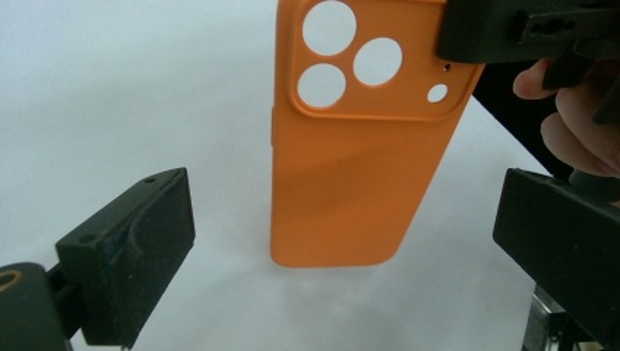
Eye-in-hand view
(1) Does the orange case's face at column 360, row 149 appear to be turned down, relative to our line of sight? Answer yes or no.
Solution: Yes.
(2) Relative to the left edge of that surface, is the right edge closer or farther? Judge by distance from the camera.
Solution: Farther.
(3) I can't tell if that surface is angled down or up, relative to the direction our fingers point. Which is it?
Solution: Down.
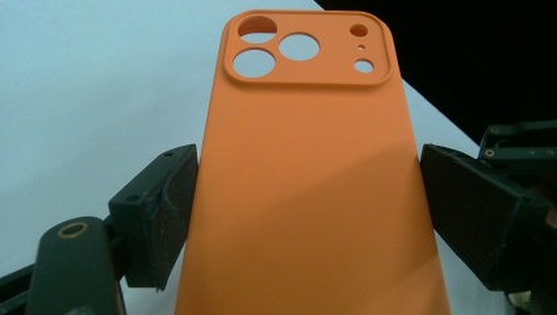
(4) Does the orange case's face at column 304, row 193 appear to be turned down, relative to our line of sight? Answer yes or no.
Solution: No.
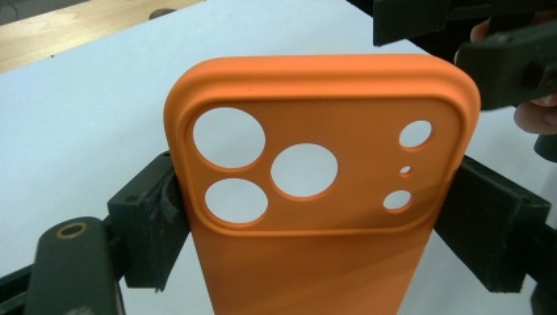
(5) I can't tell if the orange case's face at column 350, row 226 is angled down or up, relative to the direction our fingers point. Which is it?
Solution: Down.
